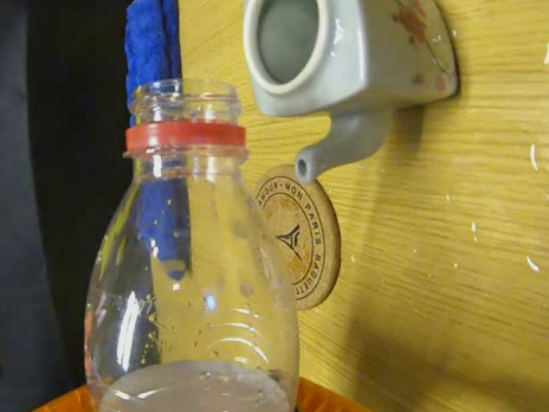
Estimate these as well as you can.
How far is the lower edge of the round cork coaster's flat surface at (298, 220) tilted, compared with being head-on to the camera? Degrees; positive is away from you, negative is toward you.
6
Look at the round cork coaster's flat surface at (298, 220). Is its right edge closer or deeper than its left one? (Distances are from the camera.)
closer
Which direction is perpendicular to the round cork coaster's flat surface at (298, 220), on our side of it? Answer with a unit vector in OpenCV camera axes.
x=-0.84, y=0.04, z=-0.54
